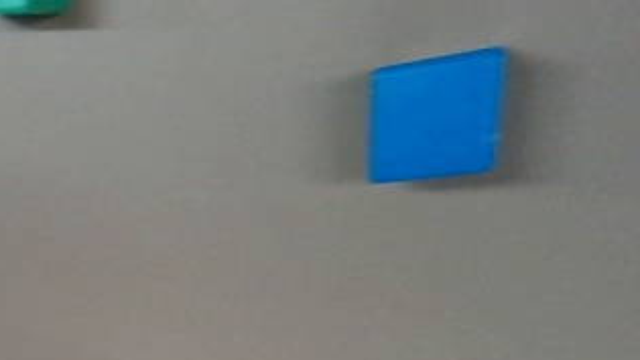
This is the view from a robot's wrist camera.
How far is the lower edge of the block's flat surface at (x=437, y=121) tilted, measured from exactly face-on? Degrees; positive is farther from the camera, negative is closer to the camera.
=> 5
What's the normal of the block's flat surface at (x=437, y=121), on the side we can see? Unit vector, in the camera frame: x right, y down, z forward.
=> (-0.22, 0.14, -0.97)
